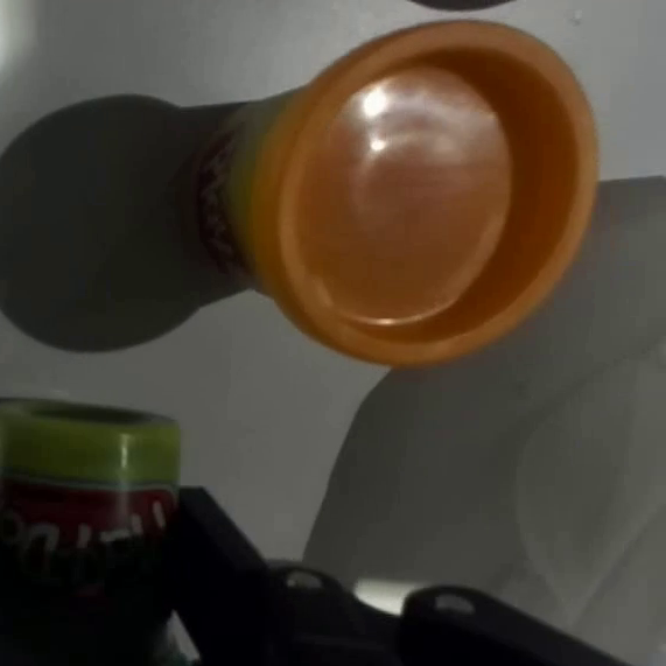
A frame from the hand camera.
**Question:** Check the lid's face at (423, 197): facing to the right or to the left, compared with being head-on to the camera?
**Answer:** right

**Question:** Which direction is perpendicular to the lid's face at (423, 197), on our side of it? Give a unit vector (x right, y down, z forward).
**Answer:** x=0.49, y=0.21, z=-0.85

